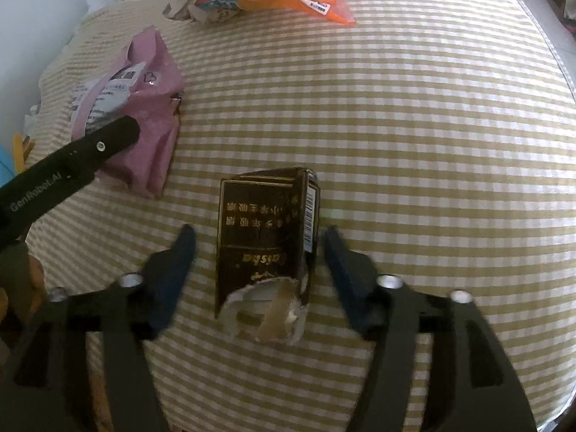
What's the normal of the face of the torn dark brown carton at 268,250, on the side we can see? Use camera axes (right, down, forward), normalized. x=-0.13, y=-0.11, z=-0.98
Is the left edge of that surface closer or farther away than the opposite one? farther away
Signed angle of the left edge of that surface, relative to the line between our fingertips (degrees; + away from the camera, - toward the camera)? 14
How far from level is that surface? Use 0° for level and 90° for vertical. 10°
